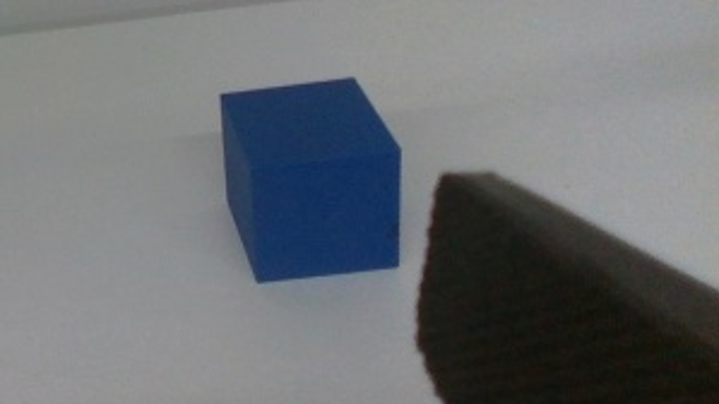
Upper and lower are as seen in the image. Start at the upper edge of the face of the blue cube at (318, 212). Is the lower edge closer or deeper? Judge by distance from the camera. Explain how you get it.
Normal (right, down, forward): (0.25, 0.58, -0.78)
Result: deeper
